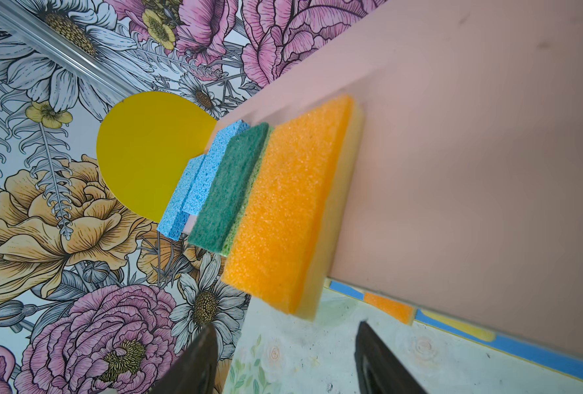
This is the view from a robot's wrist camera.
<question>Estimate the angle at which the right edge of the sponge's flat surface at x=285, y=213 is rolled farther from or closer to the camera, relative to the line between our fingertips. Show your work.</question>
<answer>Normal (right, down, forward): x=-0.67, y=-0.42, z=-0.60
Line between the fingertips: x=1.00, y=0.00, z=0.04
Result: Closer to the camera by 44 degrees.</answer>
